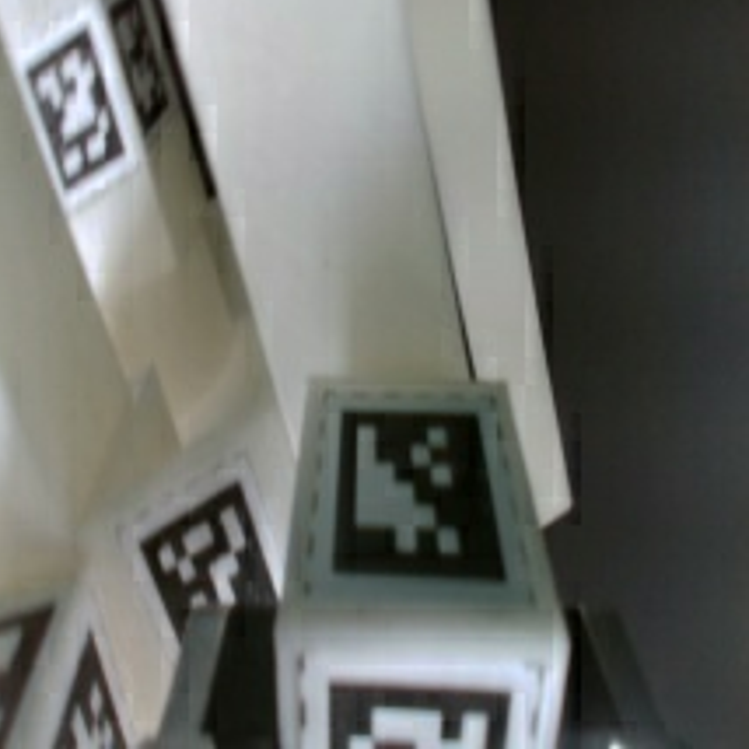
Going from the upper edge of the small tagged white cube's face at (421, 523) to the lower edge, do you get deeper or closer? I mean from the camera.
Closer
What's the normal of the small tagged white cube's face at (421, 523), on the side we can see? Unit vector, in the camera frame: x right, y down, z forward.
(0.06, -0.85, -0.53)
